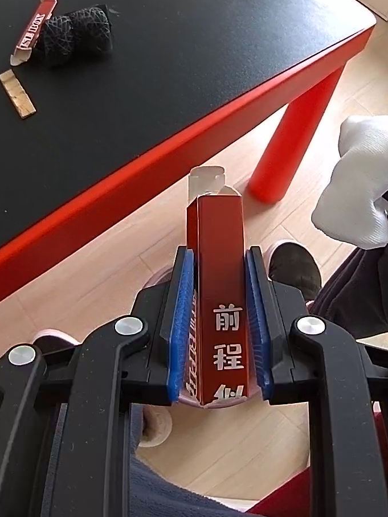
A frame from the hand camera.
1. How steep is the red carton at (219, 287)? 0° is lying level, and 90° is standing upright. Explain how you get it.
Ends: upper (213, 165); lower (225, 407)
Axis, lower to upper (right, down, forward): (-0.02, -0.97, 0.25)
Up: (0.11, -0.31, -0.94)
Result: 4 degrees
